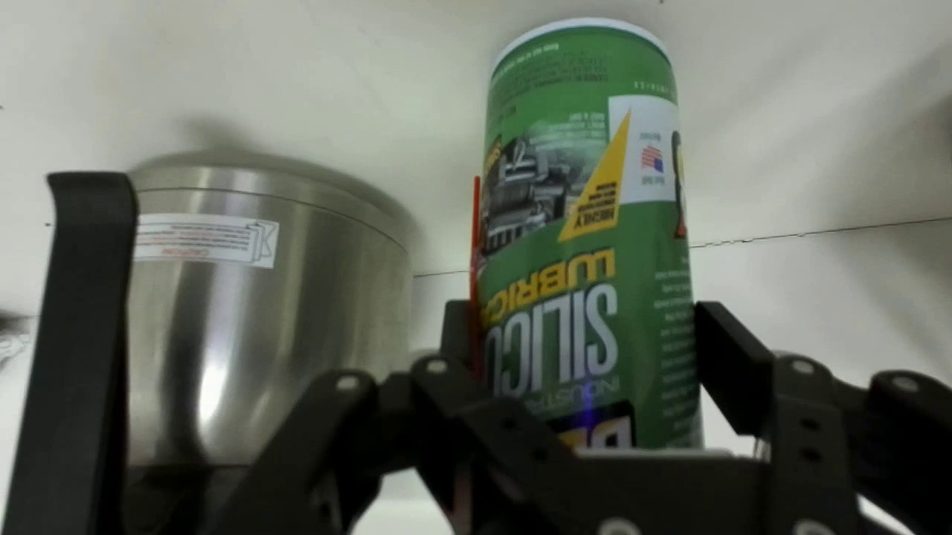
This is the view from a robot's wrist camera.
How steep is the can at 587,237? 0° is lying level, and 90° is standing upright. 86 deg
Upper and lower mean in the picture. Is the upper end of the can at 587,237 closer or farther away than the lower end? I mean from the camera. farther away
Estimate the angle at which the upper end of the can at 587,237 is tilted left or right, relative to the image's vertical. 2 deg left
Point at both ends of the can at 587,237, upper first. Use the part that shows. 581,17 and 593,447
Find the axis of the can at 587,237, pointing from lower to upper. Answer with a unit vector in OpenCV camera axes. [0.04, -0.94, 0.33]
